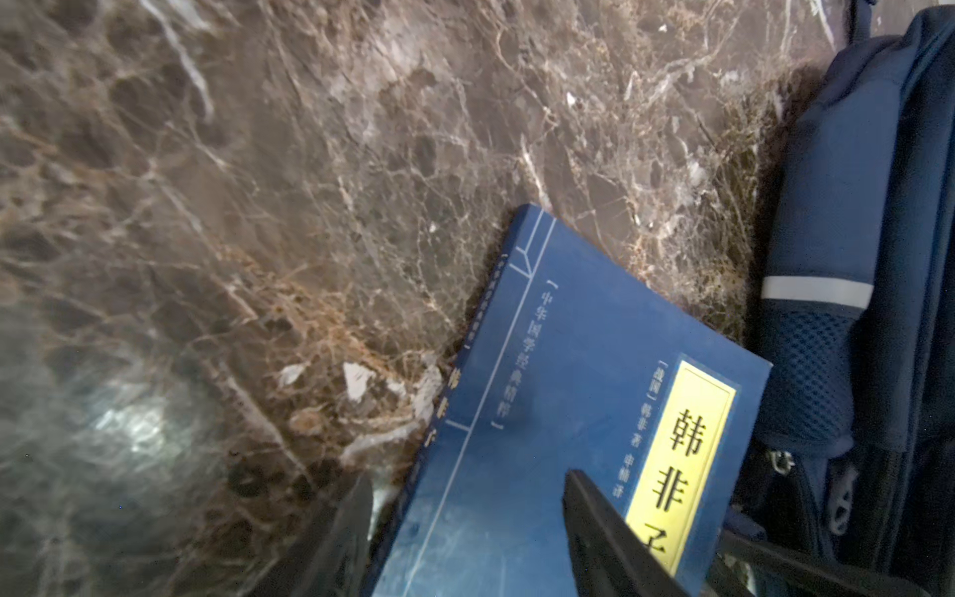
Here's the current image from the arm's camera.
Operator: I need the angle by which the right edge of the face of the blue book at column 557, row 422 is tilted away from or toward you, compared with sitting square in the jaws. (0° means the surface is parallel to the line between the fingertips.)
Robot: Away from me by 19 deg
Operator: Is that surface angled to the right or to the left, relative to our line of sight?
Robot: To the right
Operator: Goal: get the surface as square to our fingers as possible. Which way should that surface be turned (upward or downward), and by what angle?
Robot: Turn it downward by 25 deg
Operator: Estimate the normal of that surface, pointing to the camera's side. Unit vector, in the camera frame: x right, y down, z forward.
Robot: x=0.37, y=0.03, z=-0.93
